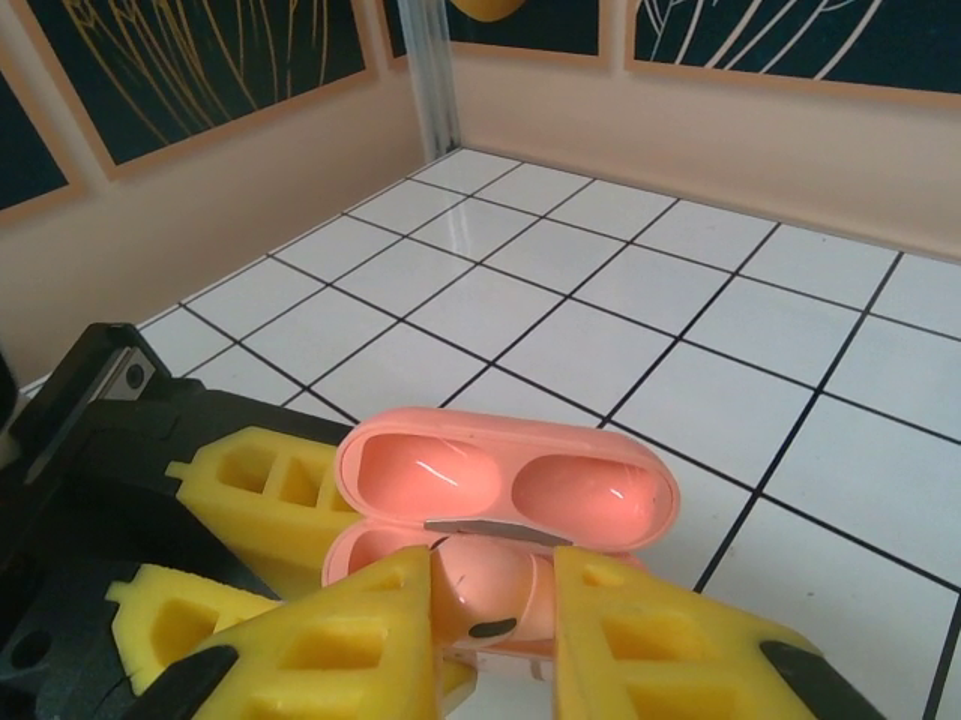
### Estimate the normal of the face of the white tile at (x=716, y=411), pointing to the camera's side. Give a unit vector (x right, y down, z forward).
[-0.12, -0.75, -0.65]

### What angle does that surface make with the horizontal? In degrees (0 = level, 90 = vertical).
0°.

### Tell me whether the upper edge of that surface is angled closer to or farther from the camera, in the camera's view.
Farther from the camera.

